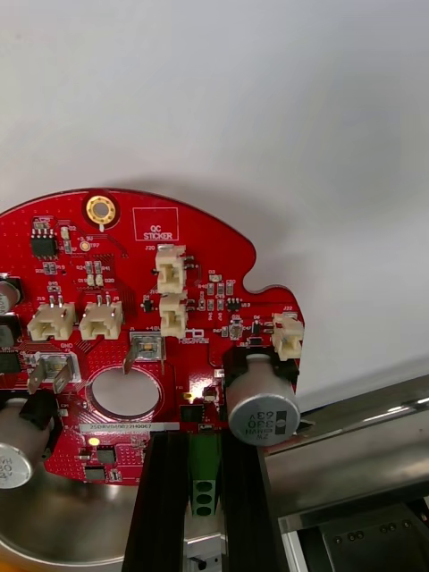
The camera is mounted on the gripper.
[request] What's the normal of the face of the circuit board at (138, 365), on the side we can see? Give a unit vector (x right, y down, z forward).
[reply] (0.06, 0.43, -0.90)
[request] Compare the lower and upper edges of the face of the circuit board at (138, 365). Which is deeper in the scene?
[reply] lower
